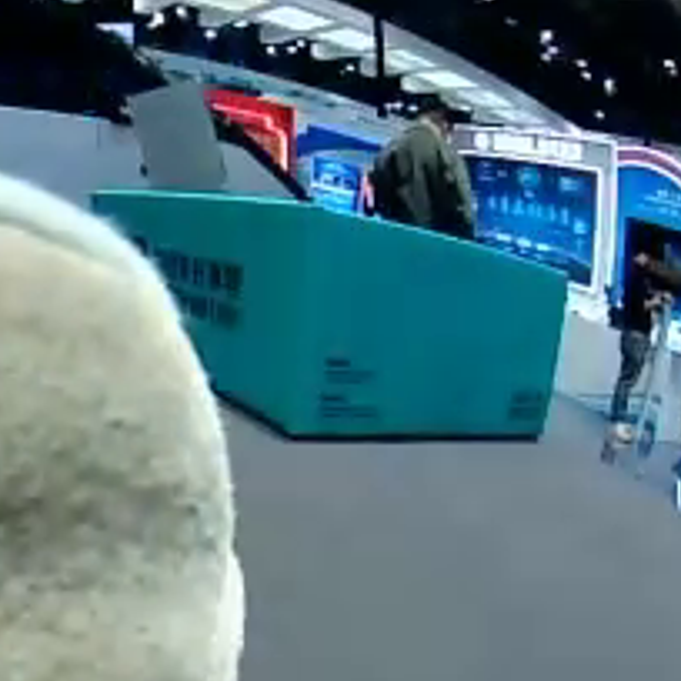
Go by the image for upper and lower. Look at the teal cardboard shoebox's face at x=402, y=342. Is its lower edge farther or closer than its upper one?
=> farther
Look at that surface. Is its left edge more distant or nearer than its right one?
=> nearer
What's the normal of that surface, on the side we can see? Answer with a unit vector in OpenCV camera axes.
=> x=0.63, y=0.24, z=-0.74
